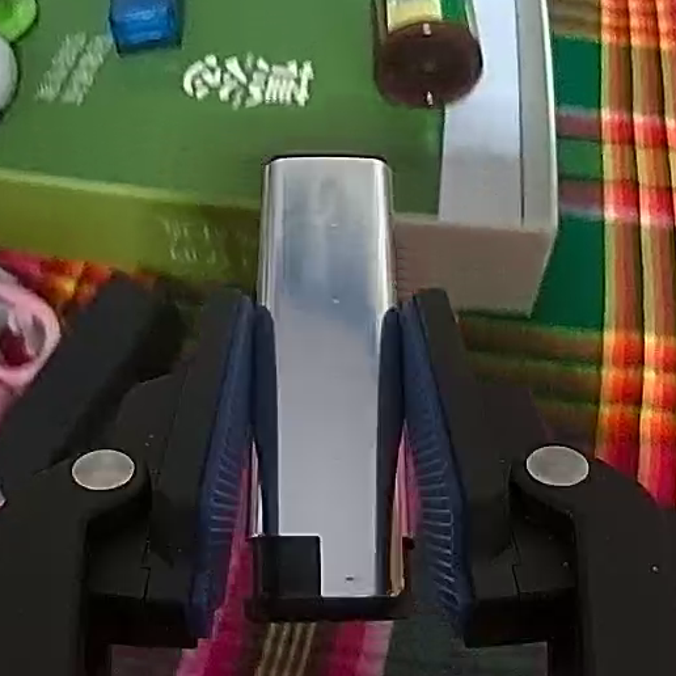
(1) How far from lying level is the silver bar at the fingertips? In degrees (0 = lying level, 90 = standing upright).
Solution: 9 degrees
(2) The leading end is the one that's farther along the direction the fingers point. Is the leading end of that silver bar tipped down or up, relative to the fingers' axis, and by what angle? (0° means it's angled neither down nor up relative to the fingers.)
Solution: 39 degrees up
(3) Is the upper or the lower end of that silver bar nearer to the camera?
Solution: lower
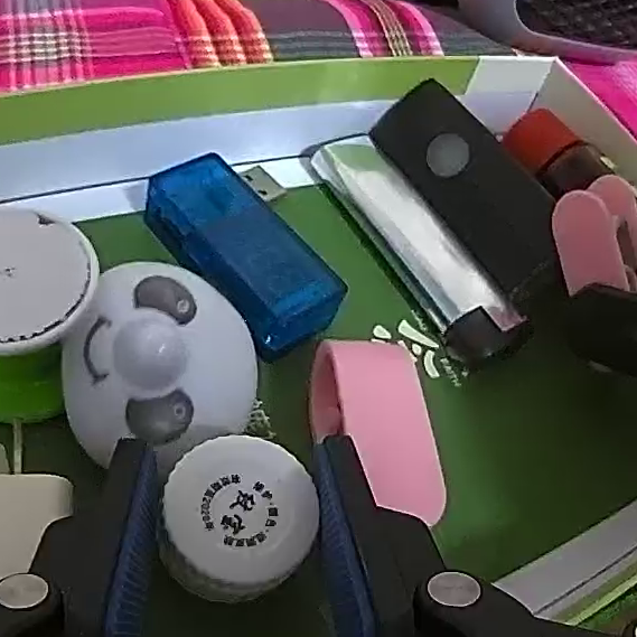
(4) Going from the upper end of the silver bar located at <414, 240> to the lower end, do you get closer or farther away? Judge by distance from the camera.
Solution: closer
